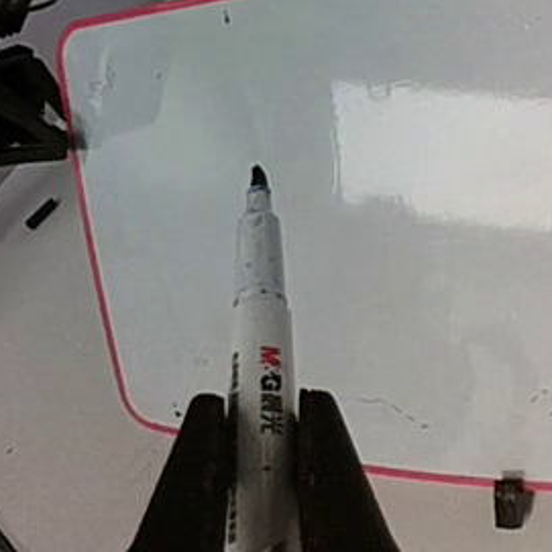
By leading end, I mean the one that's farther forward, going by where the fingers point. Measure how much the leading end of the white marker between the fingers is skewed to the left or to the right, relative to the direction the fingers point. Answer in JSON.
{"direction": "left", "degrees": 1}
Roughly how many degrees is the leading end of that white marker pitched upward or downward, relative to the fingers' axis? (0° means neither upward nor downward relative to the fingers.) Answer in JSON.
{"direction": "up", "degrees": 1}
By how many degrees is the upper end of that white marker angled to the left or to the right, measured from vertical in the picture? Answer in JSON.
{"direction": "left", "degrees": 1}
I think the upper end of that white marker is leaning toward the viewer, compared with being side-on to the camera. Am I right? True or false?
False
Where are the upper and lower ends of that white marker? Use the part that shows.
(259, 168) and (265, 550)
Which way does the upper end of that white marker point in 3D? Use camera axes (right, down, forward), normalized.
[-0.03, -0.70, 0.72]
